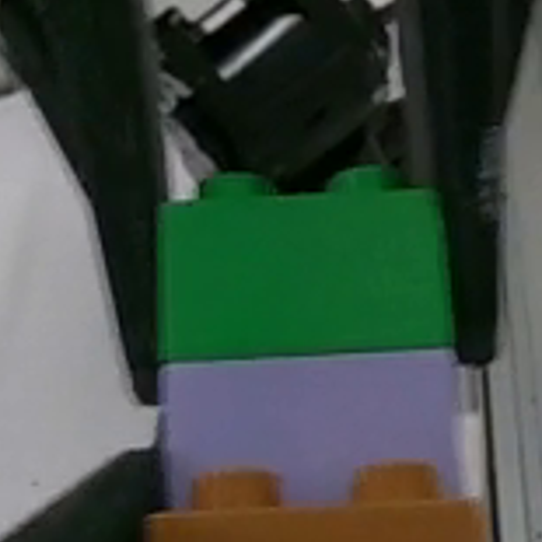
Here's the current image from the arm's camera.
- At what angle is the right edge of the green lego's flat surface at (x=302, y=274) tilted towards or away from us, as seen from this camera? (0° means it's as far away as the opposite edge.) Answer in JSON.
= {"direction": "towards", "degrees": 2}
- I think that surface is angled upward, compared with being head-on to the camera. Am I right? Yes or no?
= Yes.
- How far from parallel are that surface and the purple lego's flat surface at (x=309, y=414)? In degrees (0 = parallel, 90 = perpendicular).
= 3°.
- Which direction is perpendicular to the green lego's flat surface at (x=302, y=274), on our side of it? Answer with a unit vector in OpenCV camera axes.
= x=-0.06, y=-0.43, z=-0.90
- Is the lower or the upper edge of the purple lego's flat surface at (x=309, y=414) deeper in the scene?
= The upper edge.
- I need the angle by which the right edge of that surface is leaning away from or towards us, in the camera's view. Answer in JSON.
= {"direction": "towards", "degrees": 1}
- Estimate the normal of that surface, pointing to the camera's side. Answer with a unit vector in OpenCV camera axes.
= x=-0.03, y=-0.47, z=-0.88
